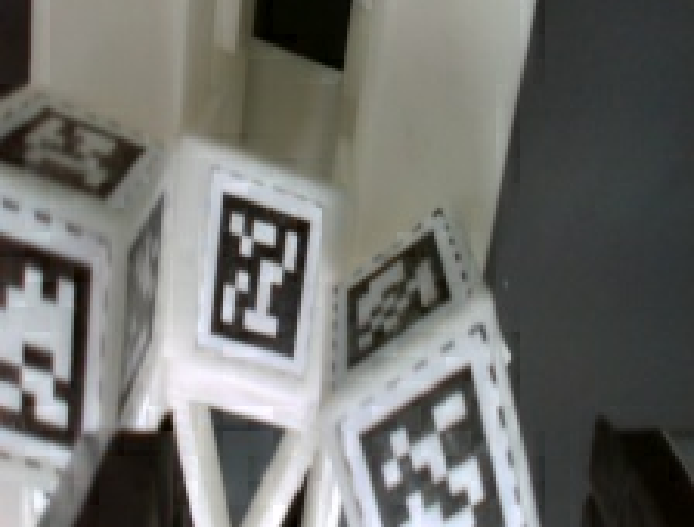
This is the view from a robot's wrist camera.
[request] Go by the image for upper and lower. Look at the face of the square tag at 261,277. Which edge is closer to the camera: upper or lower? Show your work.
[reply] Normal (right, down, forward): (0.06, 0.37, -0.93)
Result: Upper
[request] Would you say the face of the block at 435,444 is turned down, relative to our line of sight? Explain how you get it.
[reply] Normal (right, down, forward): (0.01, 0.39, -0.92)
Result: Yes
